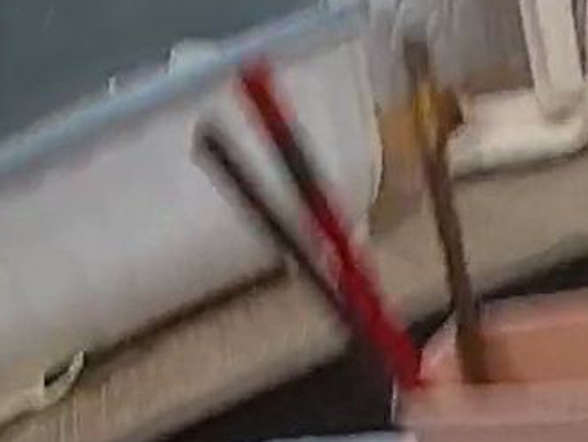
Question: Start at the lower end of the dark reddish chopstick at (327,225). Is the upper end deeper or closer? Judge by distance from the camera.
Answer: Closer.

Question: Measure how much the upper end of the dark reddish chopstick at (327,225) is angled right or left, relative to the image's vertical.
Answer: 27 degrees left.

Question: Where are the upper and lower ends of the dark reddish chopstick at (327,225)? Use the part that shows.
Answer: (248,60) and (412,389)

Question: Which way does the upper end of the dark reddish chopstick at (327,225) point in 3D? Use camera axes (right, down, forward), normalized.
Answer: [-0.47, -0.87, -0.16]

